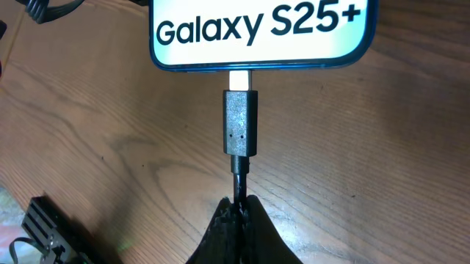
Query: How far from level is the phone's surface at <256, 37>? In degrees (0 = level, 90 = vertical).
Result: 13 degrees.
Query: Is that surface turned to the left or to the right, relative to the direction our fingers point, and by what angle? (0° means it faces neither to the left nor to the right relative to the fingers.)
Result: Left by 21 degrees.
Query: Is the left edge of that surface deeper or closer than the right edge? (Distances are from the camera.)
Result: Deeper.
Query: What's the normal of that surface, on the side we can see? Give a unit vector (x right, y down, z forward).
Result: x=-0.34, y=0.09, z=-0.94
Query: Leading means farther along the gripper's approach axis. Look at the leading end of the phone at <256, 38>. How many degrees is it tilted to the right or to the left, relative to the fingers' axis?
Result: Left by 69 degrees.
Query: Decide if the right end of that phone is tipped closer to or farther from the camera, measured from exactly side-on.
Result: Closer.
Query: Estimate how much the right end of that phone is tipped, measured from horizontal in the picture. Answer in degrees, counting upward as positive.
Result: 2
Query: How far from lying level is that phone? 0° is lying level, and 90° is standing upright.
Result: 7 degrees.
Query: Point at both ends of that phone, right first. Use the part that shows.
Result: <373, 36> and <149, 42>
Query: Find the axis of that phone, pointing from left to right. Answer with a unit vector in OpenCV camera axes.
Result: x=0.94, y=0.11, z=-0.34
